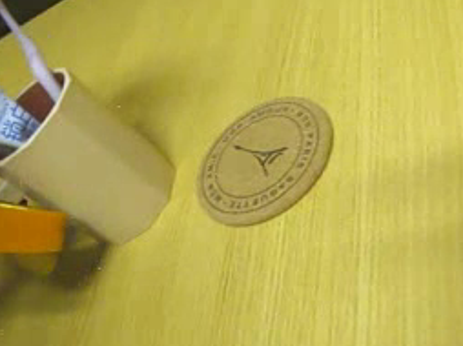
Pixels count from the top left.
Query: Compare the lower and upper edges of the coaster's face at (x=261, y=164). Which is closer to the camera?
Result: The lower edge.
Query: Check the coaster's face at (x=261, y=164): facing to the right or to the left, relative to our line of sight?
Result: To the left.
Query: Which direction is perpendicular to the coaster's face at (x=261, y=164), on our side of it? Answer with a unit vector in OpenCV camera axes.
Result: [-0.61, -0.53, -0.58]
